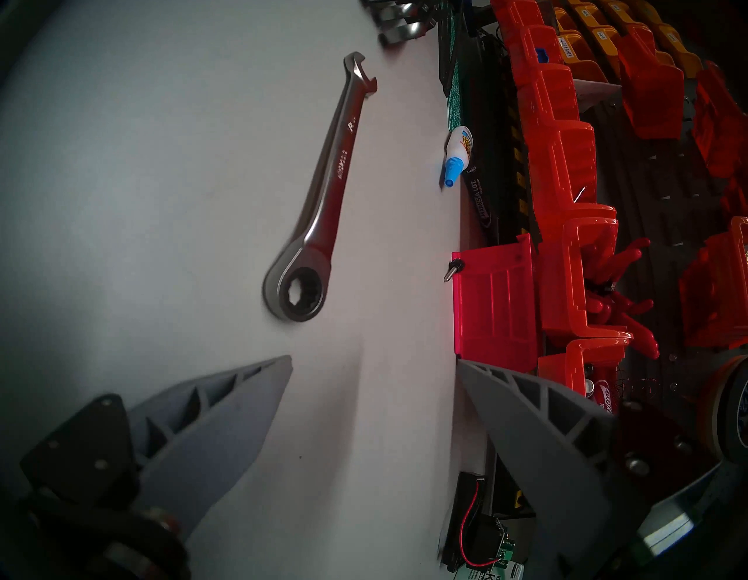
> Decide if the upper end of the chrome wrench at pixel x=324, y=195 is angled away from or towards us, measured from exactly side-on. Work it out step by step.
Ends: upper x=367, y=55; lower x=291, y=320
Axis, lower to upper (right, down, forward): (0.14, -0.91, 0.39)
Result: Away.
